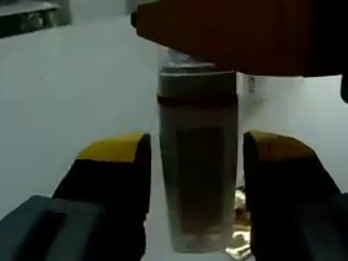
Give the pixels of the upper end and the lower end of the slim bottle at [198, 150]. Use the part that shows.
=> [190, 46] and [205, 251]
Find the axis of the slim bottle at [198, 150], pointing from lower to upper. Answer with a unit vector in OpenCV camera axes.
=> x=-0.08, y=-0.88, z=-0.48
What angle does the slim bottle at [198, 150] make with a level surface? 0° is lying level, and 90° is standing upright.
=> 86°
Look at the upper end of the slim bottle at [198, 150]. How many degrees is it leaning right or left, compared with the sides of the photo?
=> 4° left
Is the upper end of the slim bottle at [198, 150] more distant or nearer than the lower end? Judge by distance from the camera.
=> nearer
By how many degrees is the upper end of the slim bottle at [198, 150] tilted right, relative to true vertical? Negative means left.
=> 0
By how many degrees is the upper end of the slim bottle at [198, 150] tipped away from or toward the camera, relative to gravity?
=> 4° away
